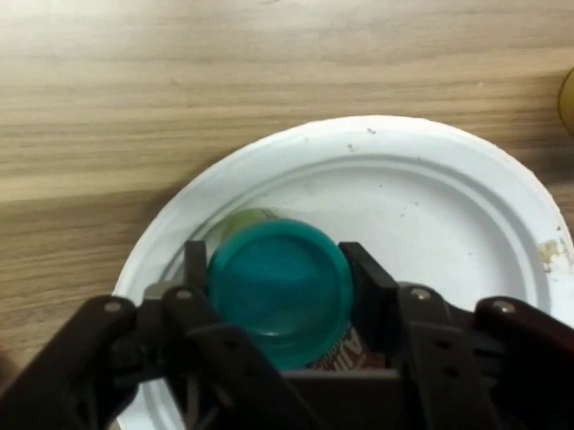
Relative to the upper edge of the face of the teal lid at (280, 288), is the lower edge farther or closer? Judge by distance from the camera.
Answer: farther
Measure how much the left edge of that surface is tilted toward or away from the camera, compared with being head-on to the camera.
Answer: 5 deg toward
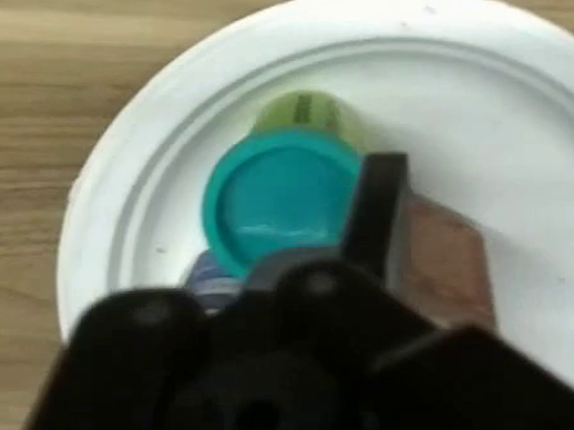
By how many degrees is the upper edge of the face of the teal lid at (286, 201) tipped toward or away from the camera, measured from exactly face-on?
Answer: 24 deg toward
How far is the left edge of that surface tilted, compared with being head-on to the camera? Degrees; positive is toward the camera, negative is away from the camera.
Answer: -9
